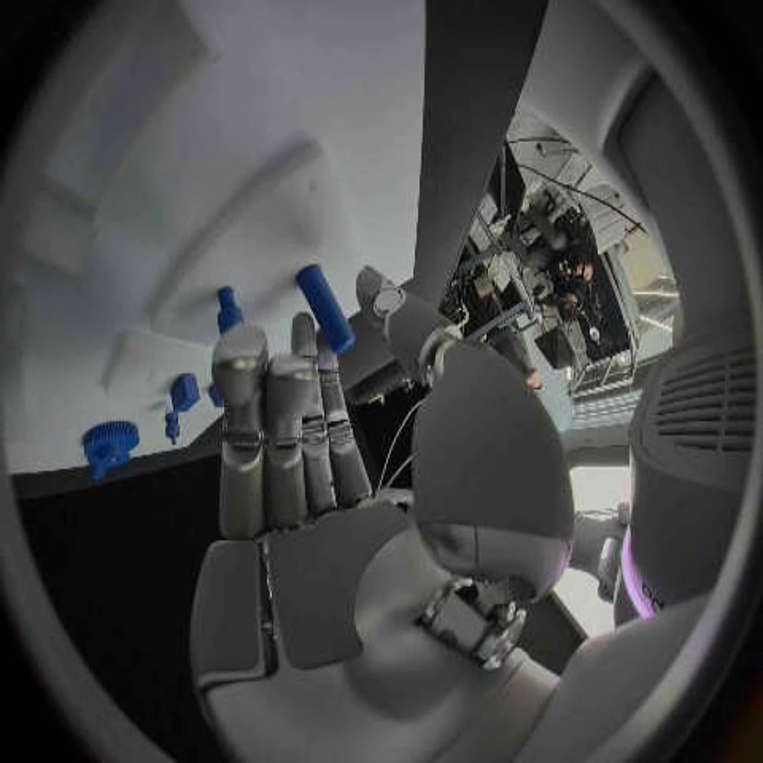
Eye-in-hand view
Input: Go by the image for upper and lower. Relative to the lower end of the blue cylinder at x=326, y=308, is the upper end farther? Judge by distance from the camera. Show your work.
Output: Ends: upper x=305, y=266; lower x=346, y=349
Axis, lower to upper (right, down, forward): (-0.54, -0.84, 0.11)
Result: Yes.
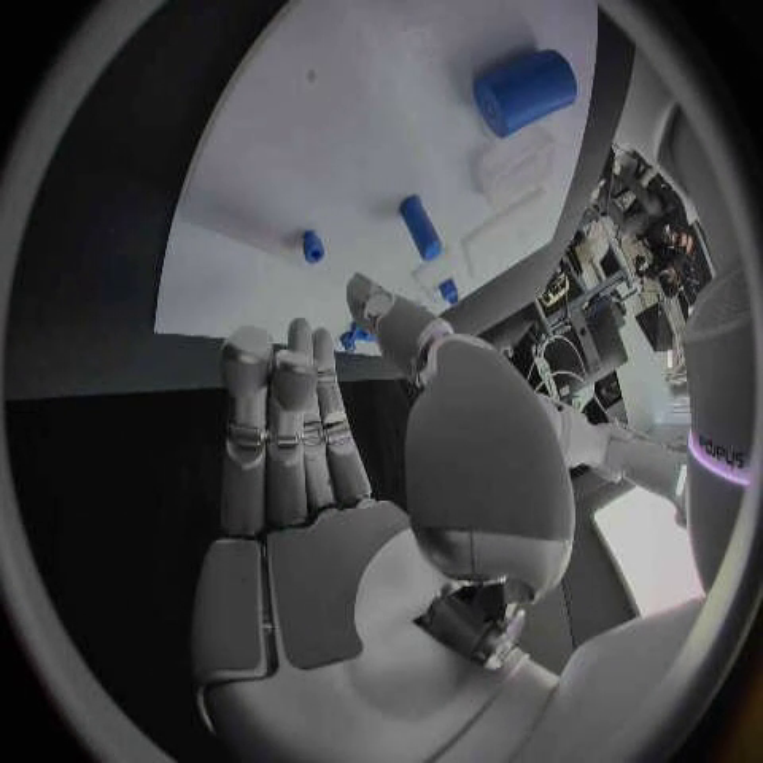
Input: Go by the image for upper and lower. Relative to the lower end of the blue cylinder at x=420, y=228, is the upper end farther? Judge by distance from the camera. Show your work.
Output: Ends: upper x=405, y=199; lower x=435, y=257
Axis, lower to upper (right, down, forward): (-0.37, -0.92, 0.16)
Result: Yes.
